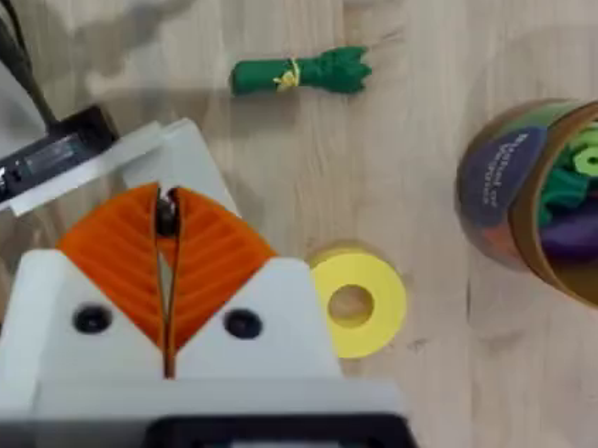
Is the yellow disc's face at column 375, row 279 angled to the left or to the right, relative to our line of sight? to the right
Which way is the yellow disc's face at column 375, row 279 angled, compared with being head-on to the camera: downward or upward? downward
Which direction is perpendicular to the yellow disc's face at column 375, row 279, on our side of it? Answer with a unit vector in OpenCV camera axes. (0.26, 0.21, -0.94)
